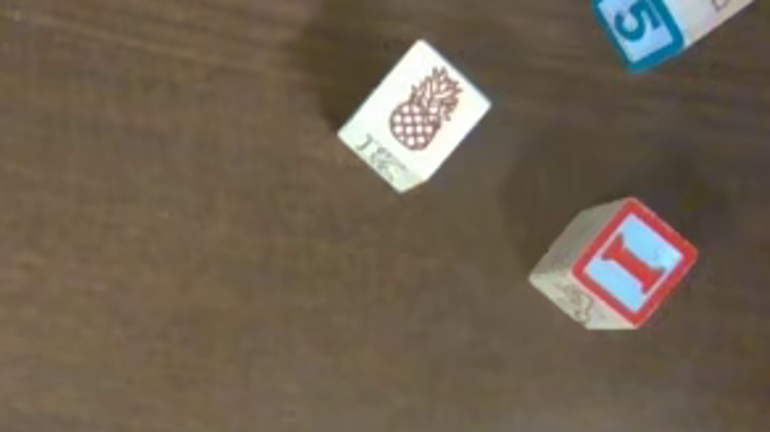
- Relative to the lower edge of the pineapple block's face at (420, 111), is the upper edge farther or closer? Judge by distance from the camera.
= farther
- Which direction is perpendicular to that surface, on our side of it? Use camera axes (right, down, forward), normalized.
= [0.25, -0.12, -0.96]
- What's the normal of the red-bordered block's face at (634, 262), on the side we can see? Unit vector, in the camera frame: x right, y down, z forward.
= [0.24, -0.11, -0.97]
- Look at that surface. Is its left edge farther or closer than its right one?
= closer
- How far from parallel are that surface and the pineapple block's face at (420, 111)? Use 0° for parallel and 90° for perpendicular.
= 1 degree
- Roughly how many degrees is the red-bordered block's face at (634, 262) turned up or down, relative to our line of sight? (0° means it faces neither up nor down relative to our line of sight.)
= up by 3 degrees
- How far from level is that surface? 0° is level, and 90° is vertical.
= 1 degree
